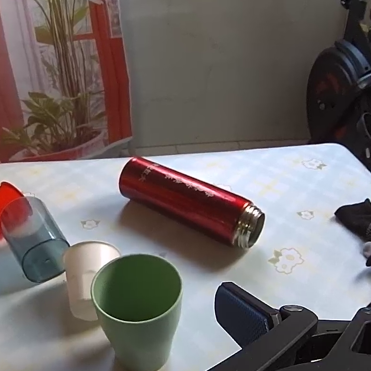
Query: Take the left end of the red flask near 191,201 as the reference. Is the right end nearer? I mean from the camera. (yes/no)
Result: yes
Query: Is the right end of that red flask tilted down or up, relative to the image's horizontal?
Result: down
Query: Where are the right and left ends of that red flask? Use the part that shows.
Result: 260,232 and 122,171
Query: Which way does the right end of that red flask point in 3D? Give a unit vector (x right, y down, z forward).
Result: (0.82, 0.33, -0.47)
